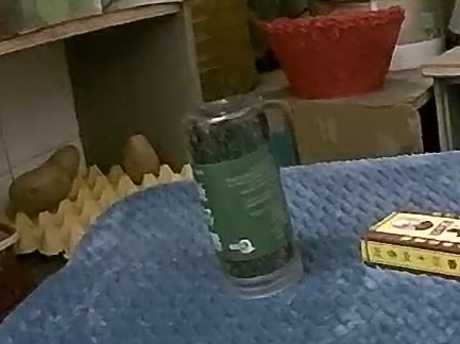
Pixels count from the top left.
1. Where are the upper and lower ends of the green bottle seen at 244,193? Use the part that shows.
221,100 and 269,285
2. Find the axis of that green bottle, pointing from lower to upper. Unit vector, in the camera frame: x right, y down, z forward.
(-0.25, -0.93, -0.27)
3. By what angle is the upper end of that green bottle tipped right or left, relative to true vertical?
3° left
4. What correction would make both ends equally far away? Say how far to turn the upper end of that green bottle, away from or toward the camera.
turn it 18° away from the camera
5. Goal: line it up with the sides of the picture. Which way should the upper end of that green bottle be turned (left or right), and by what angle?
turn it 15° right
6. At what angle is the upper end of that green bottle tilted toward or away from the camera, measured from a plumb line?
0°
